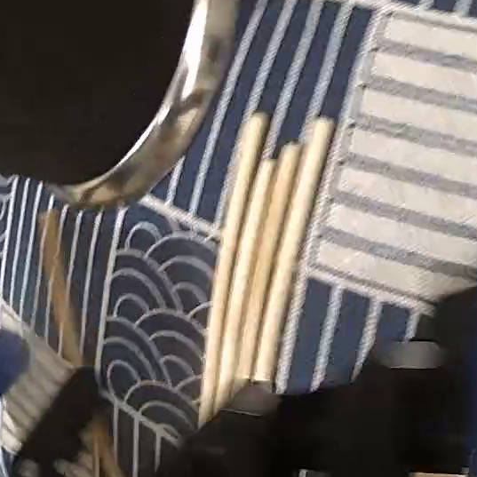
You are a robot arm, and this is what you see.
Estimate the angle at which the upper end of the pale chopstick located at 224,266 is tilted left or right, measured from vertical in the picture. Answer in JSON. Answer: {"direction": "right", "degrees": 9}
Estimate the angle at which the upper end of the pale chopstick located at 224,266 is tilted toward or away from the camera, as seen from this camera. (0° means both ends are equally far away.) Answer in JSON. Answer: {"direction": "toward", "degrees": 11}
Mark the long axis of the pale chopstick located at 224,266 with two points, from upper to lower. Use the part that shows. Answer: 258,111 and 207,422
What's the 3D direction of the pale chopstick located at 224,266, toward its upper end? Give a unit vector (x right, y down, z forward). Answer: x=0.22, y=-0.97, z=-0.13
